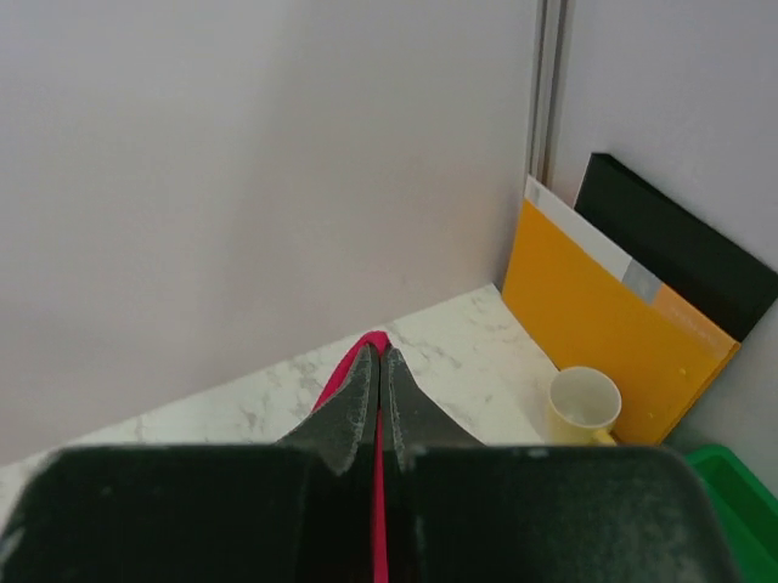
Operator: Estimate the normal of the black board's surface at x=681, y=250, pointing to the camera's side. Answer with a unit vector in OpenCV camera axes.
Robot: (-0.91, 0.30, -0.29)
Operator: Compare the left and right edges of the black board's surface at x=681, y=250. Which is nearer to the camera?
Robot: The right edge
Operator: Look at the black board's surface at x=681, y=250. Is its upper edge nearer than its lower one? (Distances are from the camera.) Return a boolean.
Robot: True
